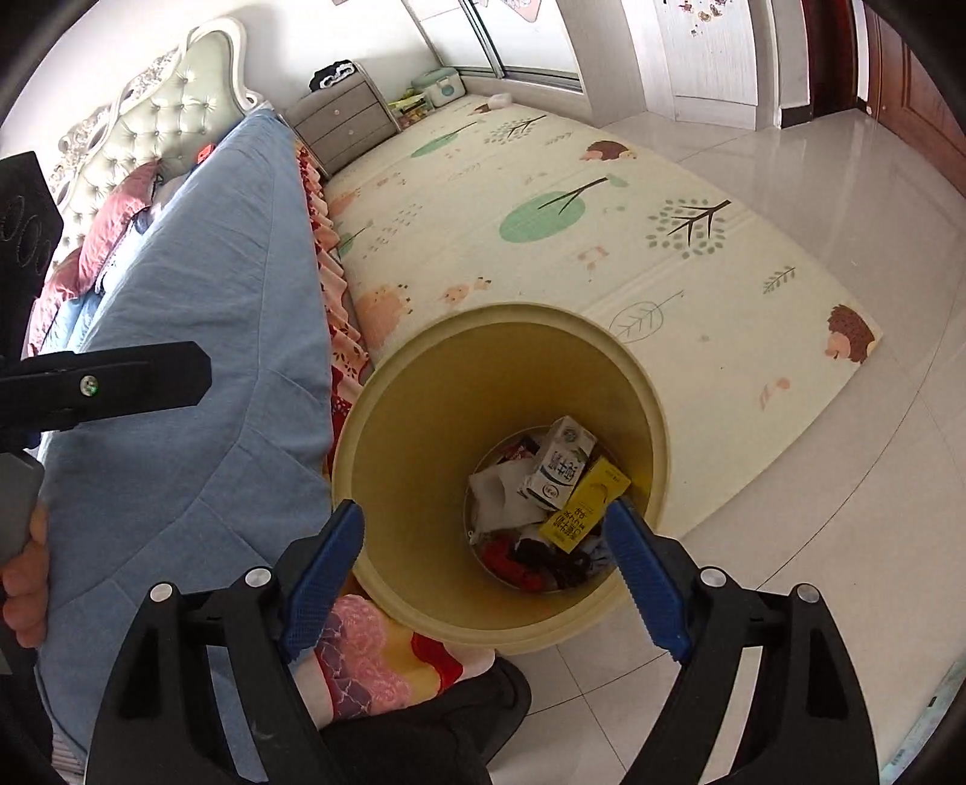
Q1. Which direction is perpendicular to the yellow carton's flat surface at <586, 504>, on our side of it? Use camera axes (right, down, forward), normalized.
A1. x=-0.20, y=-0.10, z=-0.97

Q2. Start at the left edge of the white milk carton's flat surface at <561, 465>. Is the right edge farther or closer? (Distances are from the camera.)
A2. Farther

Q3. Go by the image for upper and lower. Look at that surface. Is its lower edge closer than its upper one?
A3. Yep

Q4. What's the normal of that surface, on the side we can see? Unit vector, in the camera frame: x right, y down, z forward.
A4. x=0.28, y=-0.41, z=-0.87

